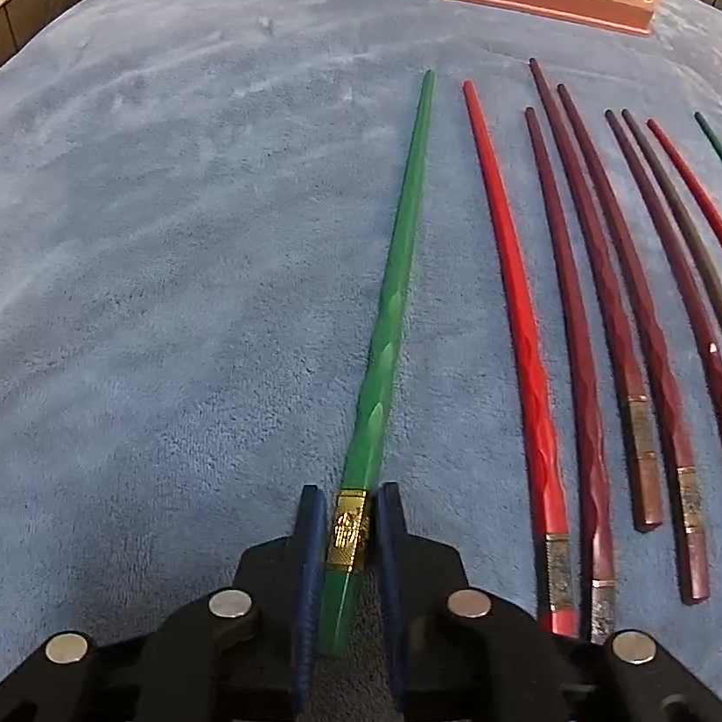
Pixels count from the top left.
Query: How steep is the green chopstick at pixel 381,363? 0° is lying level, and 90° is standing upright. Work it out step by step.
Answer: Ends: upper 431,70; lower 324,654
Axis, lower to upper (right, down, forward): x=0.17, y=-0.84, z=0.52
Up: x=0.09, y=-0.50, z=-0.86
Result: 1°
